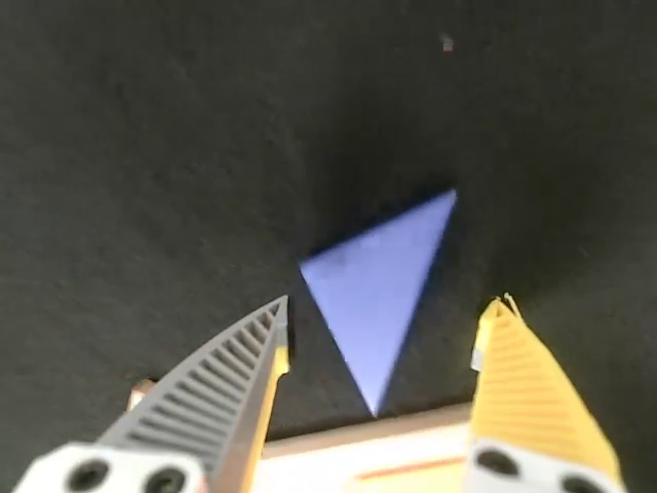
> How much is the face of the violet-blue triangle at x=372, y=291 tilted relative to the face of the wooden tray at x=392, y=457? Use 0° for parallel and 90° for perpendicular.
1°
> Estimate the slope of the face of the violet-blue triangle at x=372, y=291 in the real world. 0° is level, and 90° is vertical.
1°
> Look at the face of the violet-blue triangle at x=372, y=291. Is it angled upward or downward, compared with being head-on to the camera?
Down
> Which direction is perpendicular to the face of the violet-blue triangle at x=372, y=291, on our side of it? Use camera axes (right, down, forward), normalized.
[-0.16, 0.34, -0.93]
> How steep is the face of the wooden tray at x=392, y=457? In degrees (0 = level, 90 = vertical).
0°
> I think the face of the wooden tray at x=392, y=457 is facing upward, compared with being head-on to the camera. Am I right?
No
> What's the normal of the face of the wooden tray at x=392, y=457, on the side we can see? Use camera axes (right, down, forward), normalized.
[-0.18, 0.33, -0.92]
